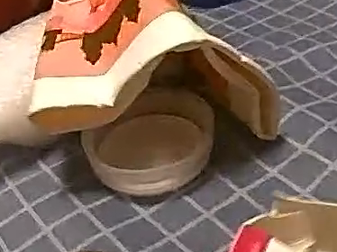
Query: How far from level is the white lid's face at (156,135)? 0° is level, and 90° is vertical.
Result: 3°
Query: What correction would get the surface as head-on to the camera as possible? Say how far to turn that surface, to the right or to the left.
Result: turn it right by 8°
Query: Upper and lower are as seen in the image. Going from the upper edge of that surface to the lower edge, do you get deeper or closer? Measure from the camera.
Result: closer
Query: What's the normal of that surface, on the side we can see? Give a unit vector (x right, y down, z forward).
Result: [-0.08, -0.72, -0.69]
